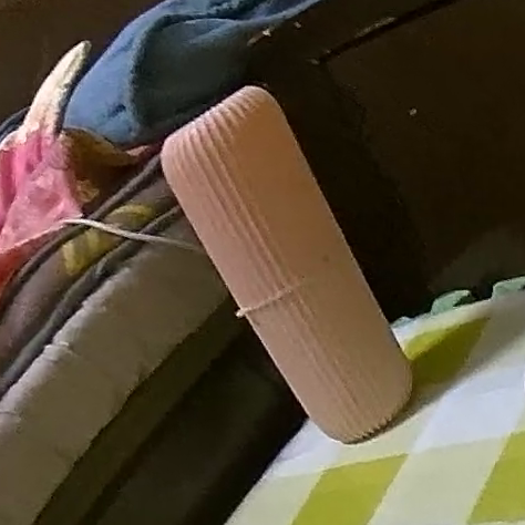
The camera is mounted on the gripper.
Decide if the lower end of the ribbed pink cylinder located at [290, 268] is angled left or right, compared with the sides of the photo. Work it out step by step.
Ends: lower [379, 429]; upper [210, 107]
Result: Right.
